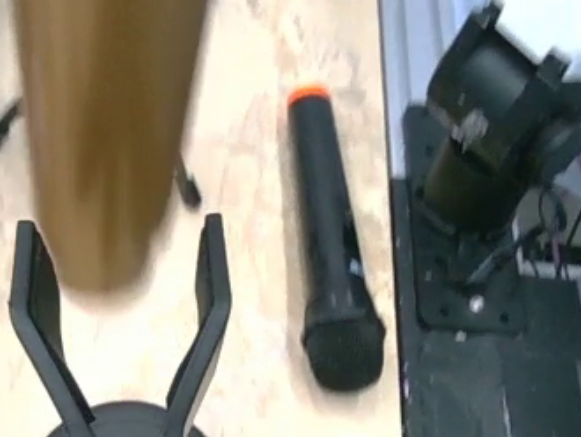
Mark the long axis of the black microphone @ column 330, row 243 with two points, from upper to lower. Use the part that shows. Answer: column 309, row 86 and column 349, row 391
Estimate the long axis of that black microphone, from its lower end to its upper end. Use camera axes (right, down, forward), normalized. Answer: (-0.08, -0.71, 0.70)
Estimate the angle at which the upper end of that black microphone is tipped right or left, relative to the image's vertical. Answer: left by 8 degrees
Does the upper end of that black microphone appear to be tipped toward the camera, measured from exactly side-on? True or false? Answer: false
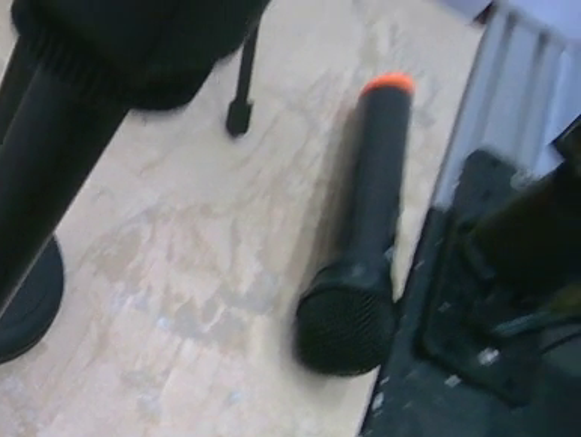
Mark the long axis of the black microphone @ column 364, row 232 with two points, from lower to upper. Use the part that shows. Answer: column 336, row 375 and column 396, row 73
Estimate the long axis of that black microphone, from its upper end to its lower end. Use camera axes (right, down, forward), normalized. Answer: (-0.14, 0.61, -0.78)
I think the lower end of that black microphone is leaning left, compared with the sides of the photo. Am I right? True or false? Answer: true
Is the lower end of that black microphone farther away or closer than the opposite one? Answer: closer
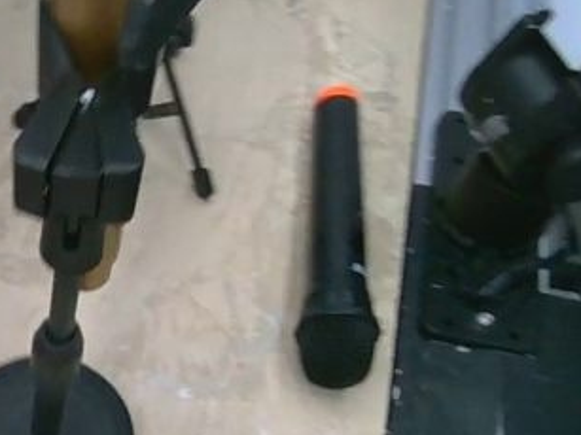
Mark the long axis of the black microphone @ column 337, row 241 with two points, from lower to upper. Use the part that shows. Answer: column 339, row 388 and column 333, row 86
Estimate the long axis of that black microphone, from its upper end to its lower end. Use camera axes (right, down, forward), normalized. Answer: (0.01, 0.71, -0.70)
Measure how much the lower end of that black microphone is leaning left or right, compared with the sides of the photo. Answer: right by 1 degree
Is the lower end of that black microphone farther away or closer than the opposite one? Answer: closer
